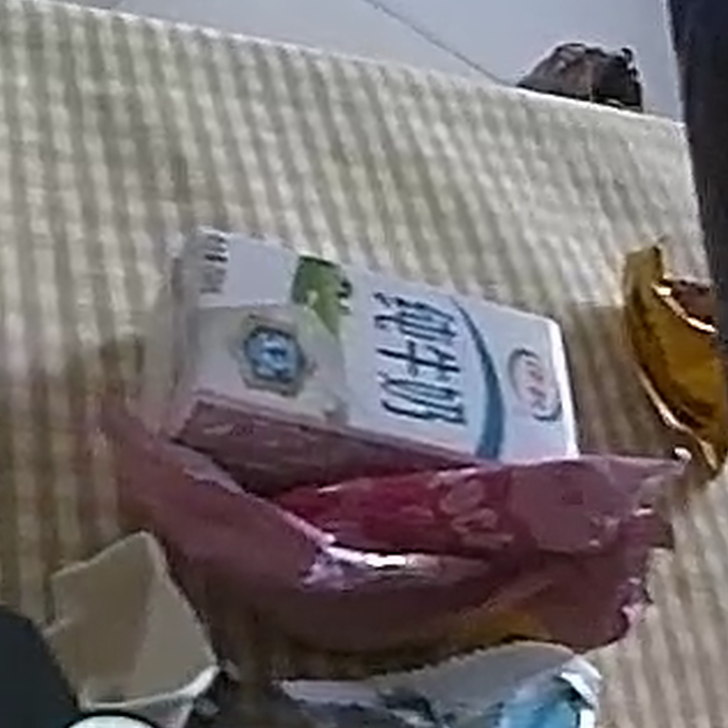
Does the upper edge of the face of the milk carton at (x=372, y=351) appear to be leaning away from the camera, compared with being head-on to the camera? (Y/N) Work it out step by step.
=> Normal (right, down, forward): [0.43, -0.58, -0.69]
Result: Y
